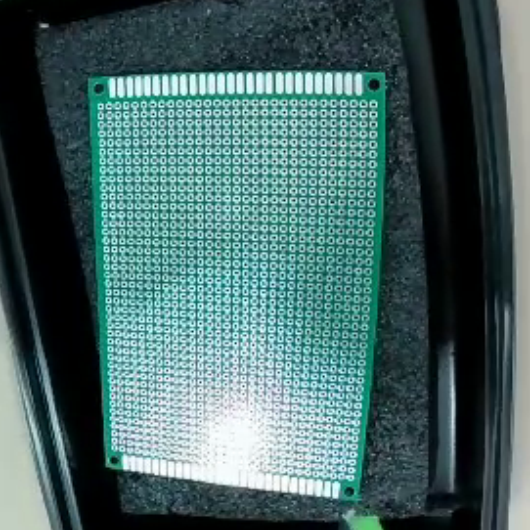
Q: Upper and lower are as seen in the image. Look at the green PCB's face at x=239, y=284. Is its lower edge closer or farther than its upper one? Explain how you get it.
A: Normal (right, down, forward): (-0.13, 0.21, -0.97)
Result: farther
